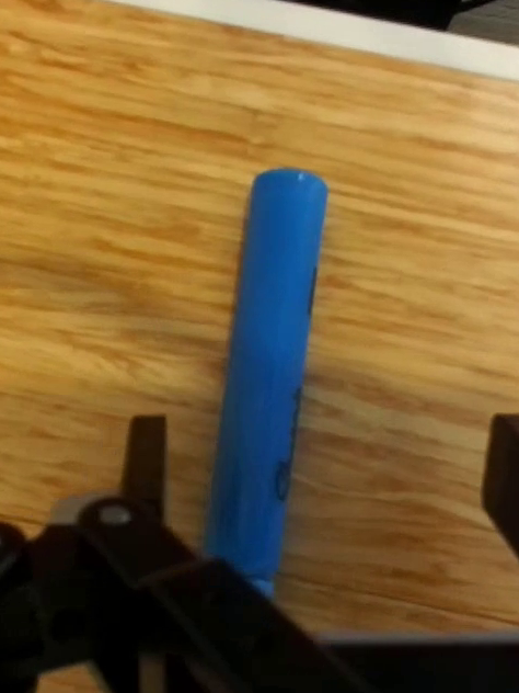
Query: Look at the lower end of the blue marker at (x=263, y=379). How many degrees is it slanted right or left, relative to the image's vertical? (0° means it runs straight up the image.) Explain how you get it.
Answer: Ends: lower (x=234, y=589); upper (x=292, y=169)
Result: Left by 8°.
